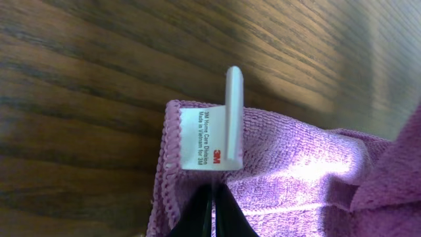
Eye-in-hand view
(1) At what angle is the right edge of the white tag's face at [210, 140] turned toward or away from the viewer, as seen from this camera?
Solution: 4° away
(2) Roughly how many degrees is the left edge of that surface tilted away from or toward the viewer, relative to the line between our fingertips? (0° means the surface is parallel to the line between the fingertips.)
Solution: 4° toward
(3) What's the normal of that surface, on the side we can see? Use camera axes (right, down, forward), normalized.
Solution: x=0.07, y=-0.07, z=-1.00
